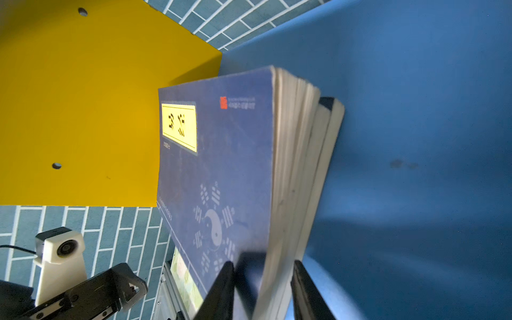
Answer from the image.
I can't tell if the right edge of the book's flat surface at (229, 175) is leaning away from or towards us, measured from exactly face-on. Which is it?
towards us
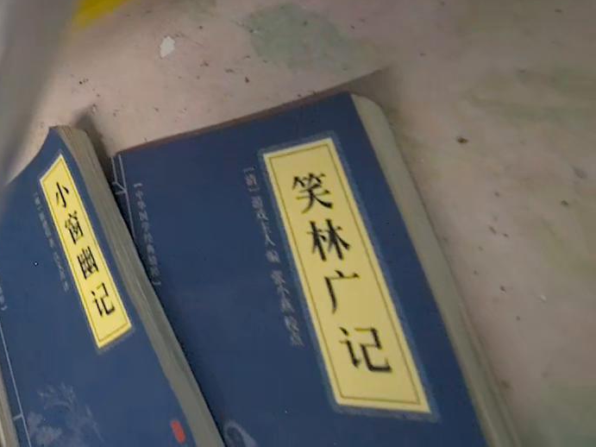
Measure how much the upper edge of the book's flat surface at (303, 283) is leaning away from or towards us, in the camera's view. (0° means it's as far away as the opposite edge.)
5 deg away from us
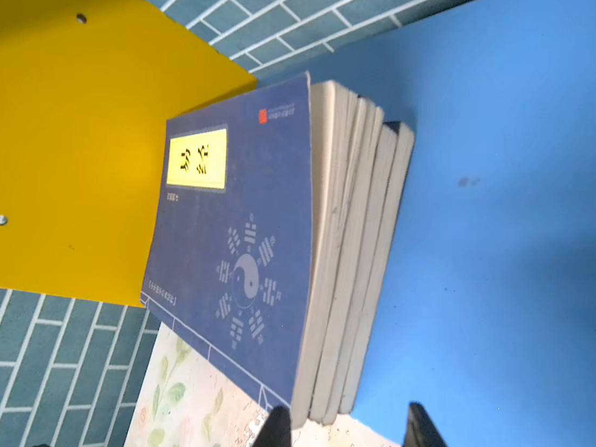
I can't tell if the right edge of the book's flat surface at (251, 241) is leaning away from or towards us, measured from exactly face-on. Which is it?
towards us
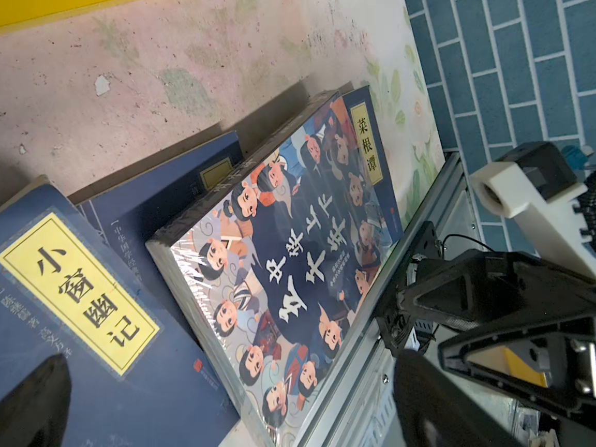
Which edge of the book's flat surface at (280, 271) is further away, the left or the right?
the right edge
